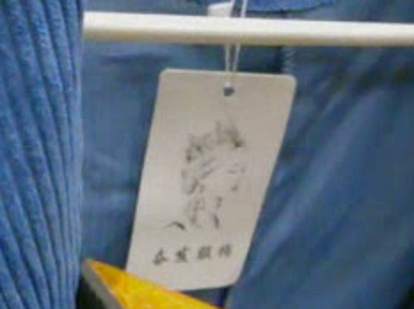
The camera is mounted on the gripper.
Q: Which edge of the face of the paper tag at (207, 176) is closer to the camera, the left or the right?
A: Left
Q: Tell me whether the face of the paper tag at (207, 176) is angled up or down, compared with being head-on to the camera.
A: Down
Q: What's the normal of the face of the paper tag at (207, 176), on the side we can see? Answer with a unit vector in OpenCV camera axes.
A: [0.43, 0.40, -0.80]
